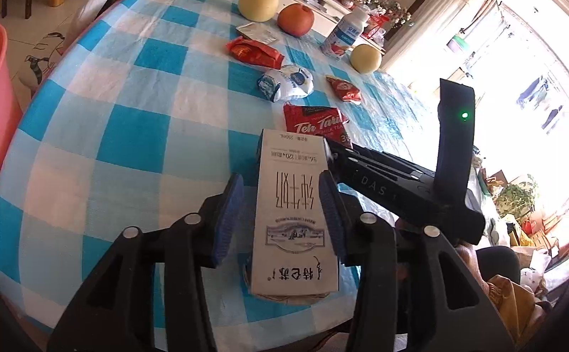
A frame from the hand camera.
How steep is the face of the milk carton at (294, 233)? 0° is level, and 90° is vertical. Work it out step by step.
Normal (right, down, forward): x=0.17, y=-0.57, z=-0.80
Up: x=0.51, y=-0.42, z=-0.75
Result: 21°
